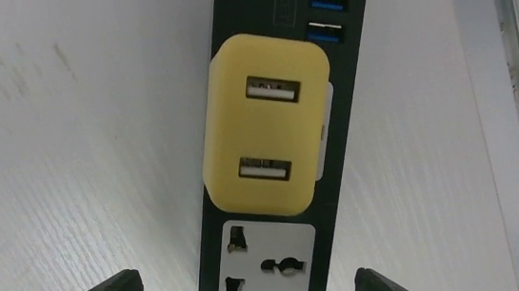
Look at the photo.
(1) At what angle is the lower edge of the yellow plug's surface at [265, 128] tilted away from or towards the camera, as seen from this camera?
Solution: away from the camera by 2°
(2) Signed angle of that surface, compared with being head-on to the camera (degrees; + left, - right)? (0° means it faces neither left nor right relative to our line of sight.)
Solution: -9
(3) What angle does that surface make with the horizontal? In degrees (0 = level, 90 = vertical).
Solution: 2°
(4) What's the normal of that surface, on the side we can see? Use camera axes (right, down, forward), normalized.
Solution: x=0.14, y=0.07, z=-0.99
